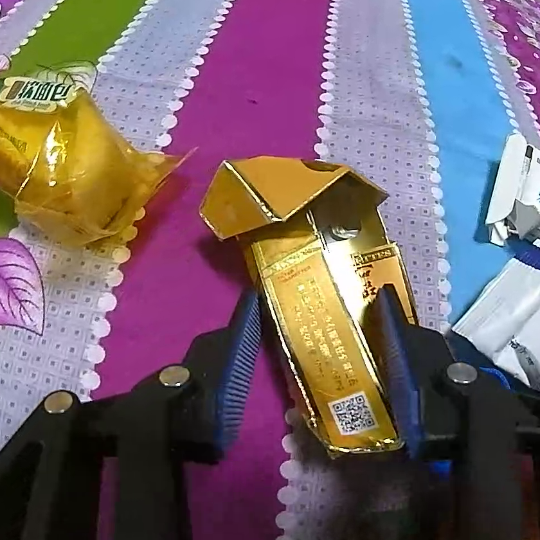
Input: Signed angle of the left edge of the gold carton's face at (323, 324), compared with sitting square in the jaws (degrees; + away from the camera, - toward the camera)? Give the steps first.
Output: Normal (right, down, forward): (-0.21, -0.18, -0.96)
Line between the fingertips: (0.99, 0.01, -0.11)
Result: 6
